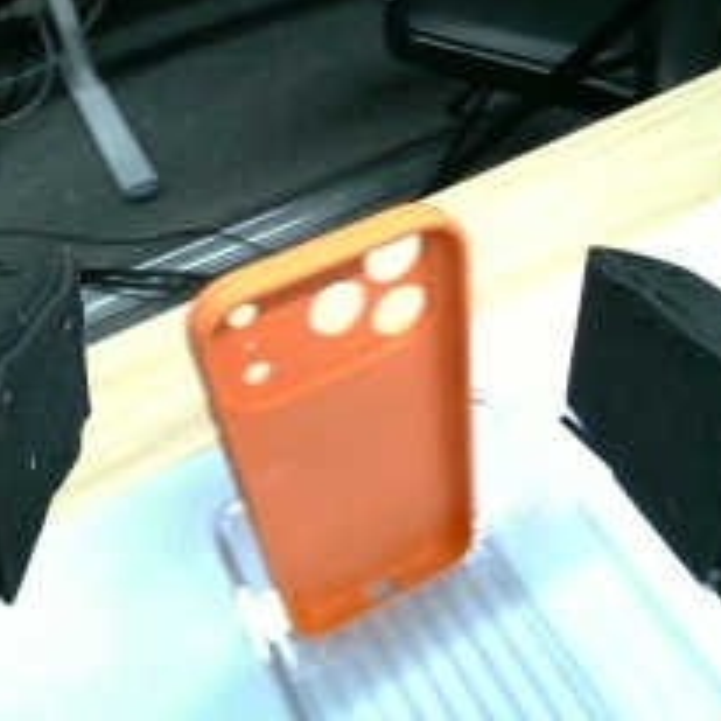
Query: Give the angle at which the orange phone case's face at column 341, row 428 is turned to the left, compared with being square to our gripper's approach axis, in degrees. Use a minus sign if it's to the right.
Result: -23
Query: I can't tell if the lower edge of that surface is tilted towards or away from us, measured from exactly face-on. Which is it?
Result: Away from us.
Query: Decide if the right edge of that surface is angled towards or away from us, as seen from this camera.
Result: Away from us.
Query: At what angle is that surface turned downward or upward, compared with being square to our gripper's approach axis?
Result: 15 deg downward.
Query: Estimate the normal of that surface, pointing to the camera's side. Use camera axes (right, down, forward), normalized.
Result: x=0.46, y=0.56, z=-0.69
